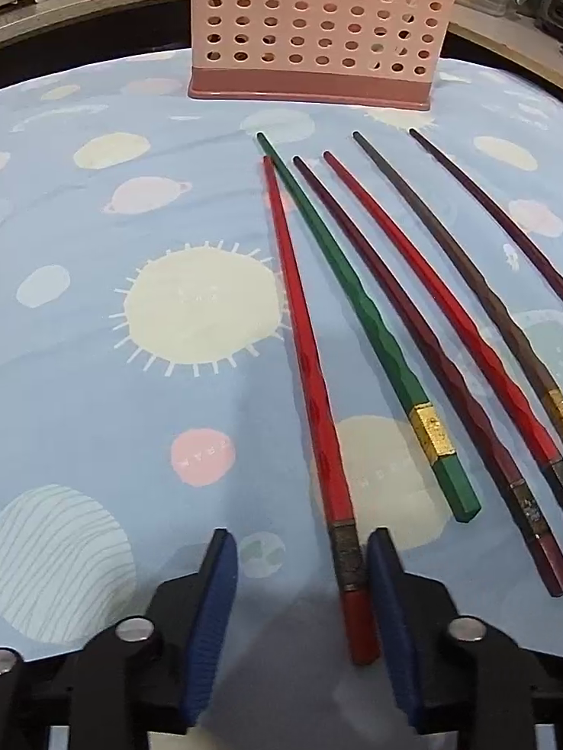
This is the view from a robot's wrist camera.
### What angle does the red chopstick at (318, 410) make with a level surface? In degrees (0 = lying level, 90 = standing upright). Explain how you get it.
Ends: upper (265, 156); lower (367, 664)
Axis, lower to upper (right, down, forward): [-0.13, -0.81, 0.57]
Up: [0.05, -0.57, -0.82]
Result: 0°

